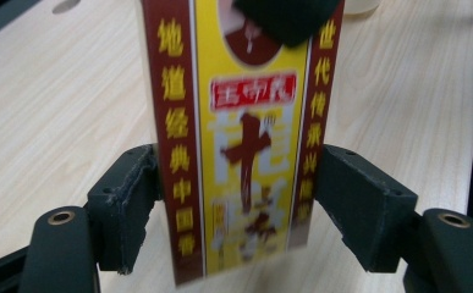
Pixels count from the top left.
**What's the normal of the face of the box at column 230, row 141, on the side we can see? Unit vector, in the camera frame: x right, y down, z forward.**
x=0.35, y=0.37, z=-0.86

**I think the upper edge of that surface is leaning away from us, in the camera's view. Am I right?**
No.

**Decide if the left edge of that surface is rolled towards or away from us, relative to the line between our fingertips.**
Towards.

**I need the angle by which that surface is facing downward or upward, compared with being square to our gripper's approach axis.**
Down by 5°.

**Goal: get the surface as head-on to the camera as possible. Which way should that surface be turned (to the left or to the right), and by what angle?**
Turn it left by 21°.

